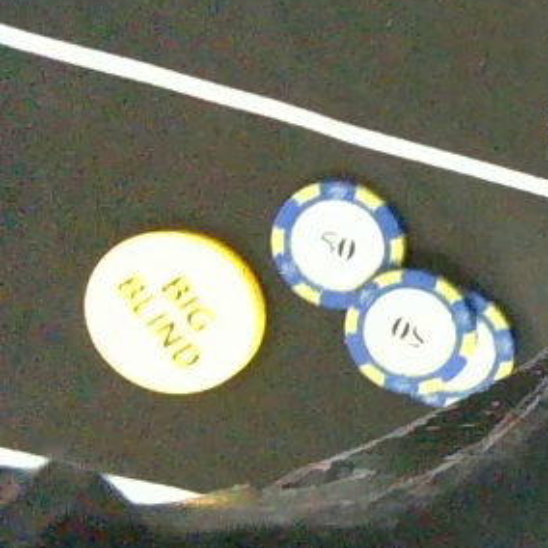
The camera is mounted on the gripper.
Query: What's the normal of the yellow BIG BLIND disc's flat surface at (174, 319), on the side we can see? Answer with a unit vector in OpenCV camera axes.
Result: (-0.48, 0.19, -0.85)
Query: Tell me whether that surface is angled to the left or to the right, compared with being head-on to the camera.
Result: To the left
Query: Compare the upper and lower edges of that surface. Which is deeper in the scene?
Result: The lower edge
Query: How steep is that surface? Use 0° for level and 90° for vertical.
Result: 1°
